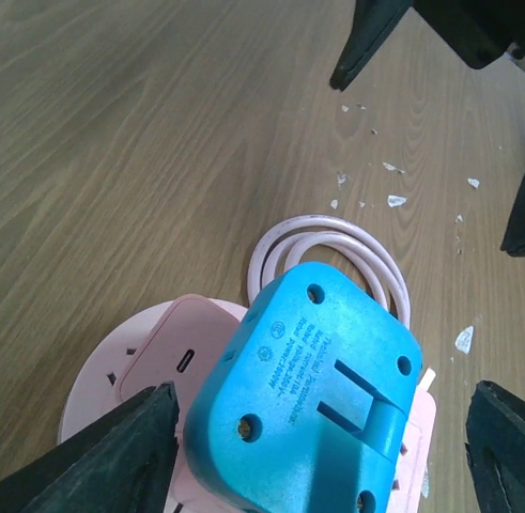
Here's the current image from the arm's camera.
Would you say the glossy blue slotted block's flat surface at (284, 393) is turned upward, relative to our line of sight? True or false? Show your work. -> Normal (right, down, forward): x=0.47, y=-0.44, z=-0.77
Result: True.
